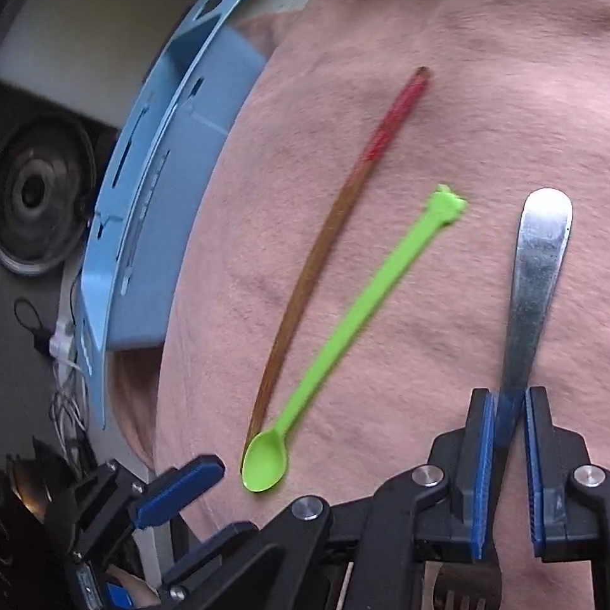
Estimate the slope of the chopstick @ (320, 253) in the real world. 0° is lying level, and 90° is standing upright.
1°
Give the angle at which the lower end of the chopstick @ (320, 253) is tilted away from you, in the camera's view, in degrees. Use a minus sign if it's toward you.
15
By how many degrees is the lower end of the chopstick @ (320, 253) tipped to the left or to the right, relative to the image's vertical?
25° left
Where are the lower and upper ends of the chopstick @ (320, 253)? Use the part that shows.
(247, 453) and (427, 68)
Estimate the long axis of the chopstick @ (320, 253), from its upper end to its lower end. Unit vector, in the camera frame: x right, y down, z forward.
[-0.38, 0.86, 0.32]
